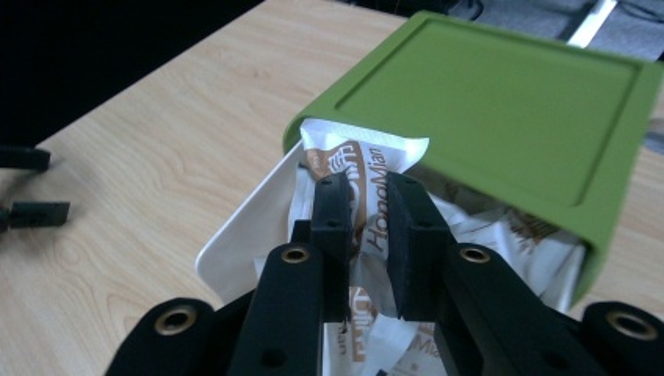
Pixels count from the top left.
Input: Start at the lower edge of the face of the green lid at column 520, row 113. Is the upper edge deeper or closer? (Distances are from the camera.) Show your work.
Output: Normal (right, down, forward): (-0.11, -0.63, -0.77)
Result: Deeper.
